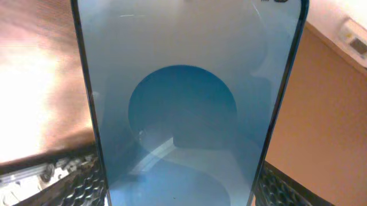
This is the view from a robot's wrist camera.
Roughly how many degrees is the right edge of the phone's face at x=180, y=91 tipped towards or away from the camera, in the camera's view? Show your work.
Normal (right, down, forward): [-0.05, 0.41, -0.91]
Result: 4° towards the camera
